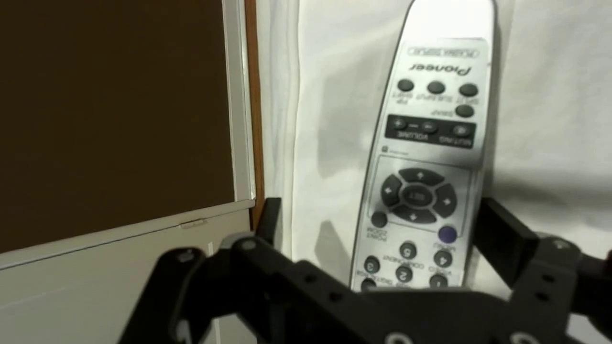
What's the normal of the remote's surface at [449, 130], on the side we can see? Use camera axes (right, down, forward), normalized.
[-0.42, 0.00, -0.91]
